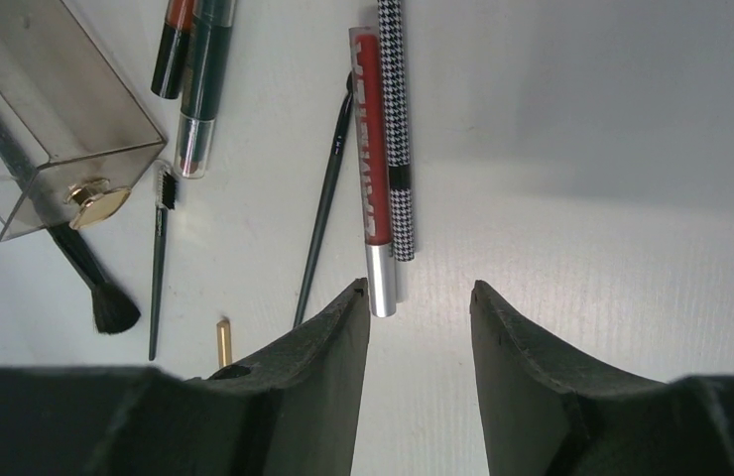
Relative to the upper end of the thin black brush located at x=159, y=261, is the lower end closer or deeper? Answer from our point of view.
Deeper.
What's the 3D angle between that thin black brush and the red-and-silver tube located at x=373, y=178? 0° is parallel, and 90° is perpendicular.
27°.
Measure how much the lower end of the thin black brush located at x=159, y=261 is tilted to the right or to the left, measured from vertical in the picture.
5° left.
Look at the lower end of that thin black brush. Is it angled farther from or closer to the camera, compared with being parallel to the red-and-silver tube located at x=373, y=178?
Farther.
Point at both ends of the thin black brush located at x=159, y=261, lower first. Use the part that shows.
x=151, y=360 and x=167, y=166
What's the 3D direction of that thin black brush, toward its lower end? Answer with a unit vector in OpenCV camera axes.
x=-0.31, y=0.78, z=0.55
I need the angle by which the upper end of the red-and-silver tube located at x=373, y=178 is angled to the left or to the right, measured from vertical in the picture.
4° left.
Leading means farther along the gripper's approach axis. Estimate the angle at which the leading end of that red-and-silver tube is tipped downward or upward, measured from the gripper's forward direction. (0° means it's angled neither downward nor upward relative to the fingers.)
59° up.
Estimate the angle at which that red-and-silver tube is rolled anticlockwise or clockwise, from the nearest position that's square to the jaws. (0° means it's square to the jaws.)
2° anticlockwise.
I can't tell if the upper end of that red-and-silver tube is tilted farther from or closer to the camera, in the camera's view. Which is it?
Closer.
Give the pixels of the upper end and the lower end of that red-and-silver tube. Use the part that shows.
x=362, y=28 and x=384, y=316
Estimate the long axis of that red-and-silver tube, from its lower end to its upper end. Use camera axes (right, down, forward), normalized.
x=-0.08, y=-0.94, z=-0.34
